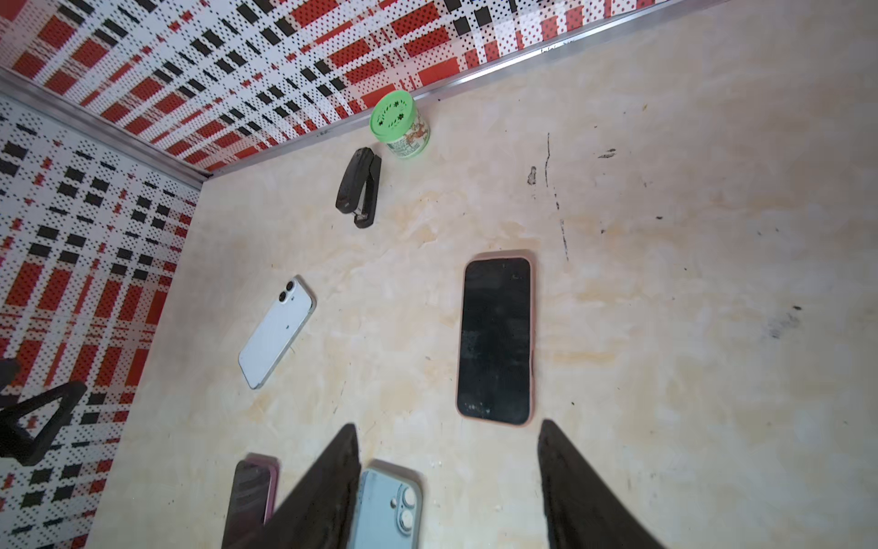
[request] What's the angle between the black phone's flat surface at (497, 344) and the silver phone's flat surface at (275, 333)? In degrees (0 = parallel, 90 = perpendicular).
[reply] 1 degree
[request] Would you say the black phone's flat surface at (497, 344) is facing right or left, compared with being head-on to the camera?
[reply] Left
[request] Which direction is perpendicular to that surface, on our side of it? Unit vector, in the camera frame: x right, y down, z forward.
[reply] [-0.46, -0.27, -0.85]
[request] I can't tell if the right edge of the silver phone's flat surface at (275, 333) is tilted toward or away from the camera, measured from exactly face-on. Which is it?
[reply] Toward
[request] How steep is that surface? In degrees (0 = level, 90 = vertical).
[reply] 1 degree
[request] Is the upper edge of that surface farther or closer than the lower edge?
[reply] Farther
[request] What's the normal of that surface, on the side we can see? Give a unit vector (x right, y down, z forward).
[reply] [-0.44, -0.28, -0.85]
